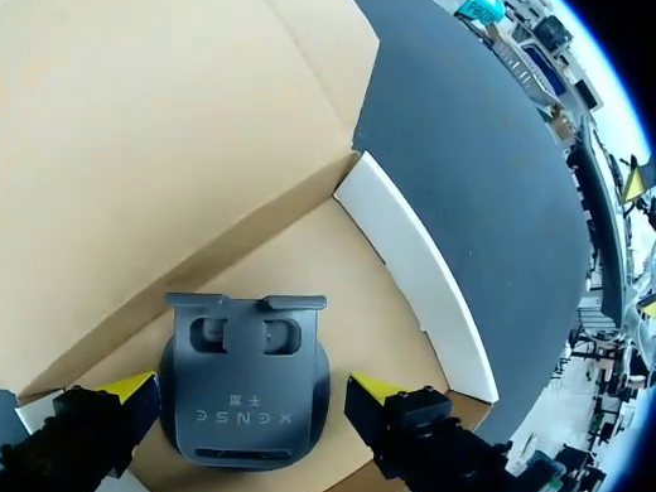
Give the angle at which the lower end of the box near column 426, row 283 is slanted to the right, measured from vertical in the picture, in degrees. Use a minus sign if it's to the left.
28
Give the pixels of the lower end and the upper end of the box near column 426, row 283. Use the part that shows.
column 478, row 411 and column 349, row 166
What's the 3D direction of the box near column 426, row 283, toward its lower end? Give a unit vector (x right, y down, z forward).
(0.58, 0.81, 0.06)
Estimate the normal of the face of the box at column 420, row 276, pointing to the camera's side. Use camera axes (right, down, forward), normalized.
(-0.74, 0.56, -0.38)
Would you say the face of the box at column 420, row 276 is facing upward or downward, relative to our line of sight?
down
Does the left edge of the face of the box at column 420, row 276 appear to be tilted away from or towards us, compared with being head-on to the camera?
away
